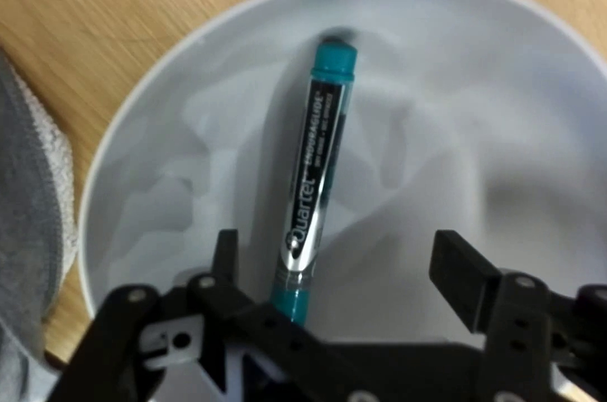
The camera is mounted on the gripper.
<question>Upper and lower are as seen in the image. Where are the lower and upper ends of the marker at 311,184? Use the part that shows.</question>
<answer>287,321 and 337,41</answer>
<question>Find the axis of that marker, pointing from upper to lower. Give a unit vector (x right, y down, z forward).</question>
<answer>x=-0.15, y=0.90, z=0.41</answer>
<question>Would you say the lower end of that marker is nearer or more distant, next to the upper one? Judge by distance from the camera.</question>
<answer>more distant</answer>
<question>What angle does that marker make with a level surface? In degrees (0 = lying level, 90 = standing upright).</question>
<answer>6°</answer>
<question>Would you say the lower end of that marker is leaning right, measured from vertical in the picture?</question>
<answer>no</answer>
